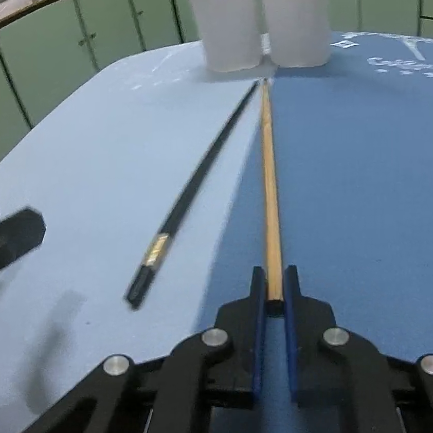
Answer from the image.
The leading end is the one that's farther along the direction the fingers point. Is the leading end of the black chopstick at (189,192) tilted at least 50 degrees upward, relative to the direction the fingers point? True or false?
False

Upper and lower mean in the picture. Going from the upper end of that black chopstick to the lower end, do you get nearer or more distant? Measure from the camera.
Nearer

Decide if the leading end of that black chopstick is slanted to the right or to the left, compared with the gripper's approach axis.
Right

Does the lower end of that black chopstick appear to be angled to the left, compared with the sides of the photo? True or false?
True

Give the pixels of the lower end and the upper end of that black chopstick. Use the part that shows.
(129,307) and (257,81)

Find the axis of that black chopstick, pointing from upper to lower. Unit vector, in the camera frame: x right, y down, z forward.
x=-0.32, y=0.71, z=-0.63

